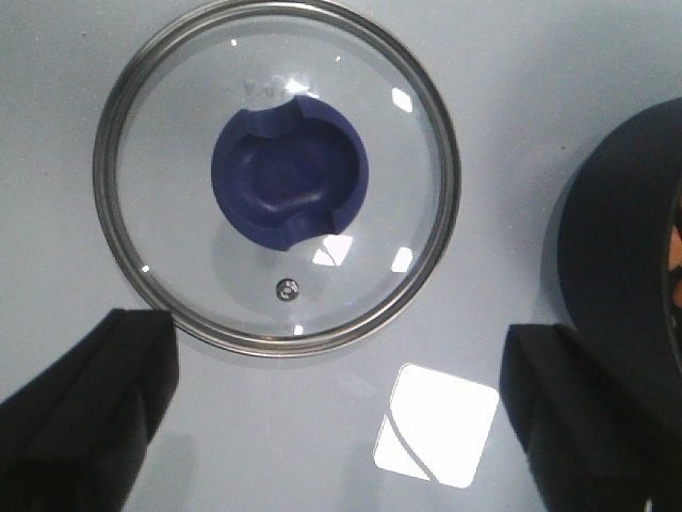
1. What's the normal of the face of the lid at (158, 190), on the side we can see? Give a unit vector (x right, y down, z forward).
(0.13, 0.09, -0.99)
